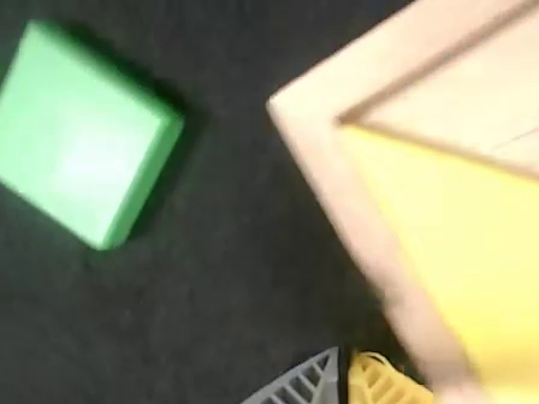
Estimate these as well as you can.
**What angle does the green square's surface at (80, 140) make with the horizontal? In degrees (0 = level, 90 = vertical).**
2°

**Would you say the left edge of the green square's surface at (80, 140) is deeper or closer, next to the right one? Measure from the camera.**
Deeper

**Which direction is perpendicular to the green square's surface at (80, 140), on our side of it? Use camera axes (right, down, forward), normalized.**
(-0.35, 0.12, -0.93)

